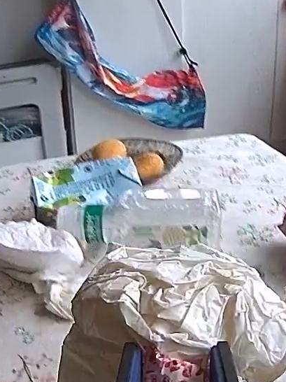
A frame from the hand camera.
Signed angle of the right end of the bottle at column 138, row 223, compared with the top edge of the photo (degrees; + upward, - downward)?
2
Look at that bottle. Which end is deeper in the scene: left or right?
the left end
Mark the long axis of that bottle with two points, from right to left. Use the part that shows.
column 220, row 221 and column 56, row 226
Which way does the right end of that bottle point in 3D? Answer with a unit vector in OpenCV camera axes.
(0.98, -0.04, -0.21)
